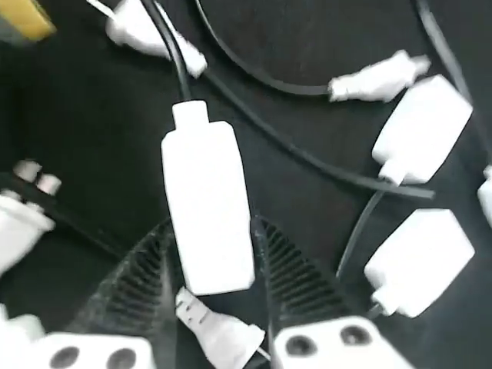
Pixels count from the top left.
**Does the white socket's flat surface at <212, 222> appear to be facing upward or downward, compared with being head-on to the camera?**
down

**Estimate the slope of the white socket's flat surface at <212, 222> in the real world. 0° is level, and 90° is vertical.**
19 degrees

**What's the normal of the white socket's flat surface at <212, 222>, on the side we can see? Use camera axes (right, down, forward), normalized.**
x=0.12, y=0.18, z=-0.98

